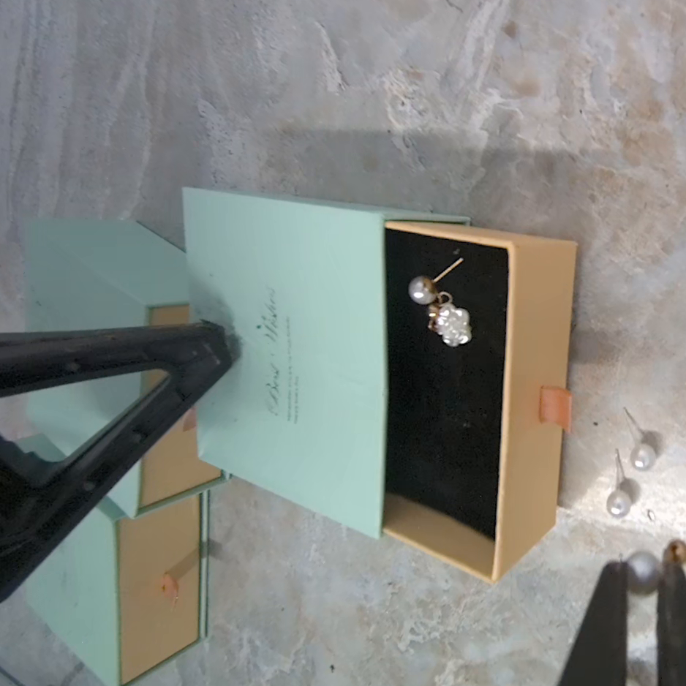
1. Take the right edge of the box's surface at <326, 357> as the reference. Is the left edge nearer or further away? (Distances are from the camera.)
Further away
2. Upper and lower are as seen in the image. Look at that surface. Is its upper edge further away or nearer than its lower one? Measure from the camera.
Nearer
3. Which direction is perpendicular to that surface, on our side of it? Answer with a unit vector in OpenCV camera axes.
x=-0.79, y=0.16, z=-0.59
